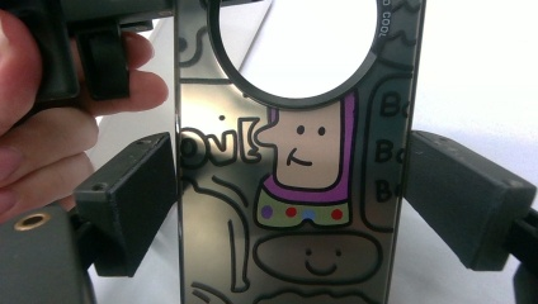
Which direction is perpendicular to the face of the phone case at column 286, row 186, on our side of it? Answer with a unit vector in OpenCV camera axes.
[-0.02, 0.05, -1.00]
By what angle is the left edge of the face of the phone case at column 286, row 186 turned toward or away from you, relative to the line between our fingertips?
Away from me by 2°.
